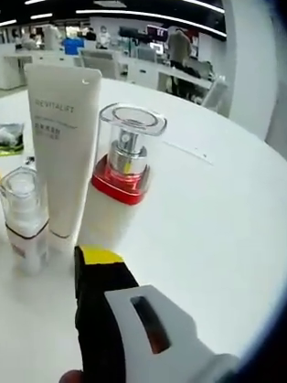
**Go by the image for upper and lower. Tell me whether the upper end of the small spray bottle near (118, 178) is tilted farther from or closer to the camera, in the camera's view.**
Closer

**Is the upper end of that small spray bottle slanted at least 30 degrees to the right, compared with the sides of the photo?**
Nope

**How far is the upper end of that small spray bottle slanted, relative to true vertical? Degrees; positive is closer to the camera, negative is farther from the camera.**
-11

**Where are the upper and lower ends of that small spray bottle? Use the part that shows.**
(133, 105) and (93, 249)

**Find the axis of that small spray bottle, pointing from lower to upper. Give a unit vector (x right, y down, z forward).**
(0.32, -0.82, -0.47)

